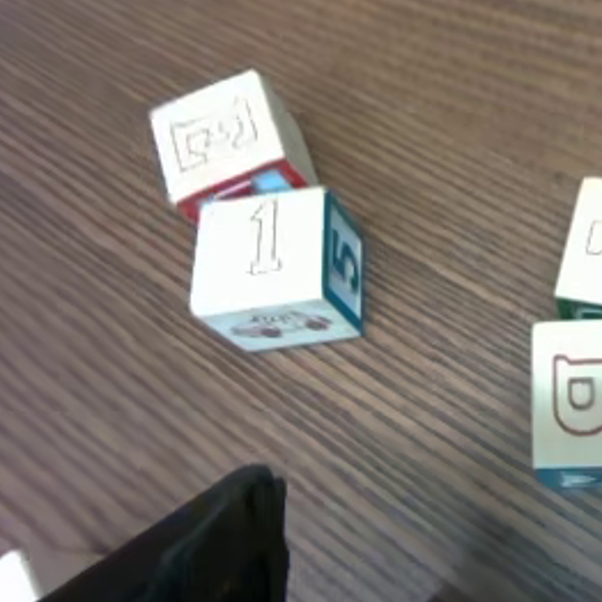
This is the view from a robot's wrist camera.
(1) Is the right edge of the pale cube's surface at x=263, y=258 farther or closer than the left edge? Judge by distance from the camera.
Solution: Closer.
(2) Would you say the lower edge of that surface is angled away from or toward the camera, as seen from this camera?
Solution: Toward the camera.
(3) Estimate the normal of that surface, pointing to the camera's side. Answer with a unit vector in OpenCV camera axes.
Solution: (-0.37, -0.31, -0.87)
